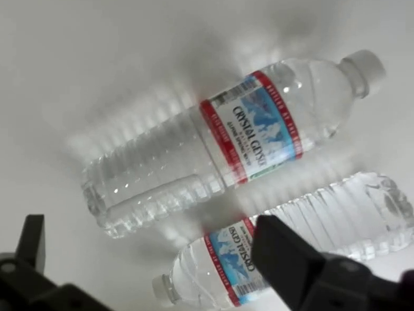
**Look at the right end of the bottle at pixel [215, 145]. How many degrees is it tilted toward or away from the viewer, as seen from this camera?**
away from the viewer by 3°

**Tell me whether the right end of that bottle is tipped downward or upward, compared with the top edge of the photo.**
upward

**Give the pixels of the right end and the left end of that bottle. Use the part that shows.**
[379, 60] and [90, 211]

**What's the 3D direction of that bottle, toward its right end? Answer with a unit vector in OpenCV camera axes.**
x=0.88, y=-0.47, z=0.02

